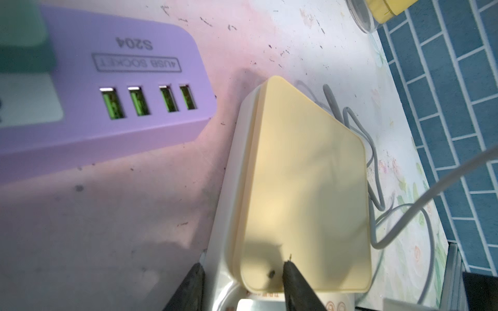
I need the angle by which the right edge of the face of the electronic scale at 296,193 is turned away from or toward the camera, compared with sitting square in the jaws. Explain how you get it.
Normal (right, down, forward): [0.57, -0.24, -0.78]
Line between the fingertips: [1.00, 0.00, 0.03]
Result: away by 33°
